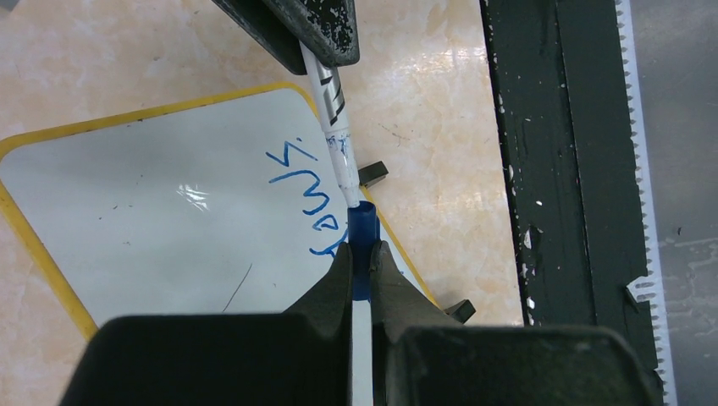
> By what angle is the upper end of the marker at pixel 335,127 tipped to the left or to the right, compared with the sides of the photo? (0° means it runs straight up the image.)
15° left
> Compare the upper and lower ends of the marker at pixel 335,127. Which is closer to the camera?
Upper
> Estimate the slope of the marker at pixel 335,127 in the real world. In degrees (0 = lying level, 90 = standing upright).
19°
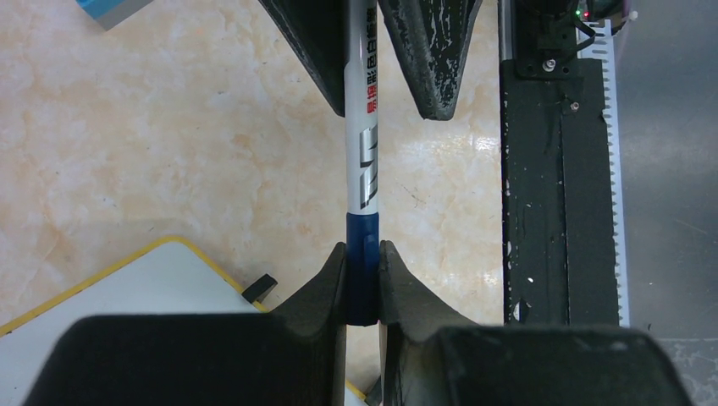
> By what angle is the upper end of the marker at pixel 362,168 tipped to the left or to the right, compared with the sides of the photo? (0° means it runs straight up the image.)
0°
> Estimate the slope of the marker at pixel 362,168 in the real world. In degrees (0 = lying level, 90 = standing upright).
18°
